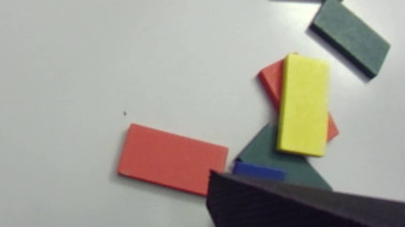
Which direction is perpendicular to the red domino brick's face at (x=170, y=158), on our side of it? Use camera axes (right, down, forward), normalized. [0.19, -0.24, -0.95]
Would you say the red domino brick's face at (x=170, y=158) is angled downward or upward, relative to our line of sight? Upward.
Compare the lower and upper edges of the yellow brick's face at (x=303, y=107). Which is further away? The upper edge.
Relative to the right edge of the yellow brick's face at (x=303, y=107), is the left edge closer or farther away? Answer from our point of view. Closer.
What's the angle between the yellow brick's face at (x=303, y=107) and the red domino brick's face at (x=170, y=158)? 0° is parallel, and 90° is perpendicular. 3 degrees.
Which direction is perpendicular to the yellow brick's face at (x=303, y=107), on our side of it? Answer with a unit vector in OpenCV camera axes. [0.19, -0.20, -0.96]
